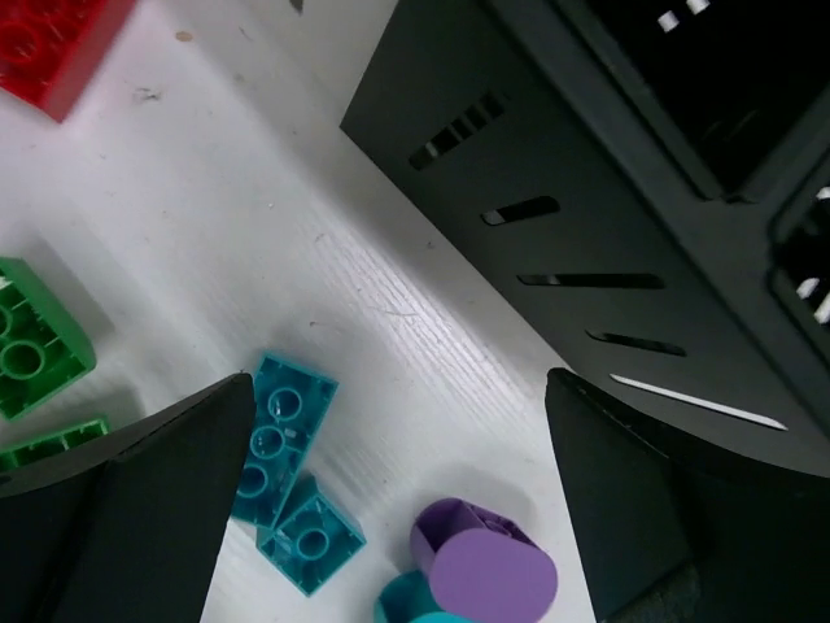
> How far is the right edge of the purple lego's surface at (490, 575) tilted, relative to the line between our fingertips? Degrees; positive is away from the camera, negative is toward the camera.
15
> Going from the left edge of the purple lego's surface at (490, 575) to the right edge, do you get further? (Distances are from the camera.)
yes
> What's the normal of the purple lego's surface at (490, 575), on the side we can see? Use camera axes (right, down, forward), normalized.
(0.25, 0.06, -0.97)
